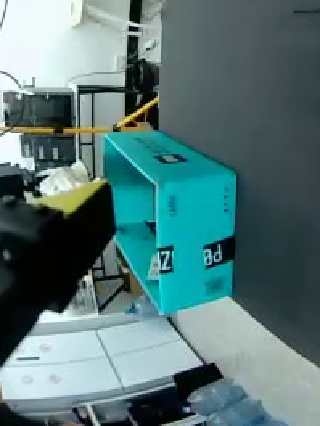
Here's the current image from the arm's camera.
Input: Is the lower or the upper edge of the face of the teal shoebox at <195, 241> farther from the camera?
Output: The lower edge
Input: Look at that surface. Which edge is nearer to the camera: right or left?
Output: The left edge
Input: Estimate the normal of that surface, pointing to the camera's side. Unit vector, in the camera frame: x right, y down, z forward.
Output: [0.39, 0.38, -0.84]
